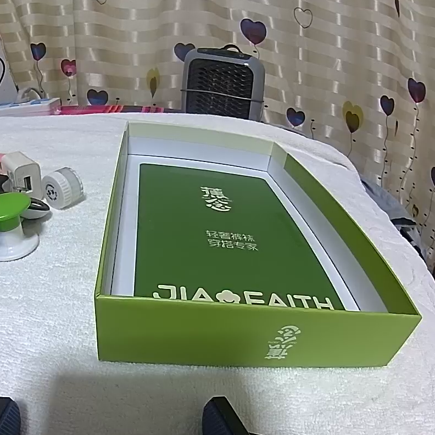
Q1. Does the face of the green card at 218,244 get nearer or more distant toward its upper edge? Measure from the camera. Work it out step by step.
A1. Normal (right, down, forward): [0.18, -0.87, -0.46]
Result: More distant.

